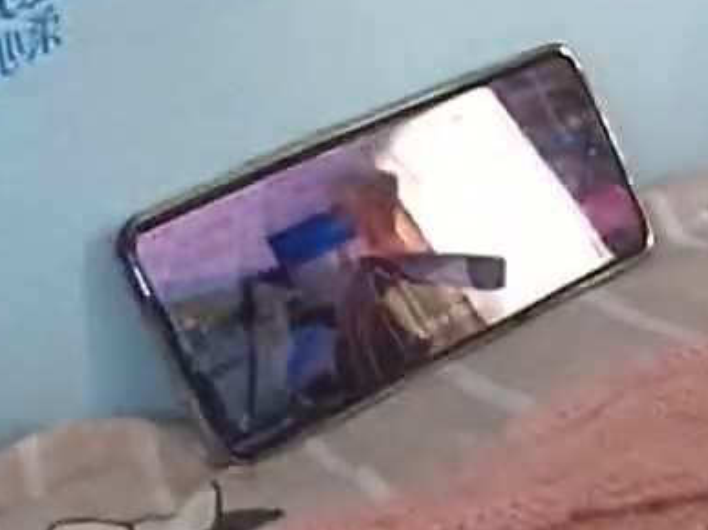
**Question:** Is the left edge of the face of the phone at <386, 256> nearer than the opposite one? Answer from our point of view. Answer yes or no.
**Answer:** Yes

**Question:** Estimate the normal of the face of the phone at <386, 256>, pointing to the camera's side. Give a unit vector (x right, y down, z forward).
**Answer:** (0.35, -0.21, -0.91)

